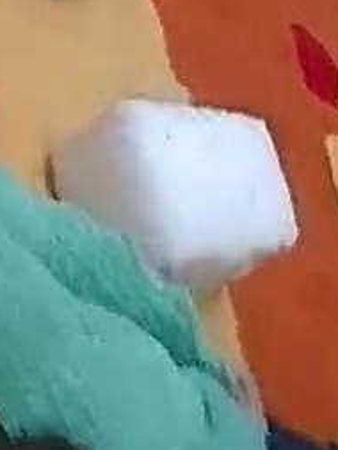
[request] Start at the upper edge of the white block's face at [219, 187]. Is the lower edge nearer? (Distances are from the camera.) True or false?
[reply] True
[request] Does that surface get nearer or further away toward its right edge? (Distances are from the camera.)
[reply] Further away
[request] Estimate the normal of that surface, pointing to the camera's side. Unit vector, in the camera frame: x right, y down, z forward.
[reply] x=0.73, y=-0.33, z=-0.59
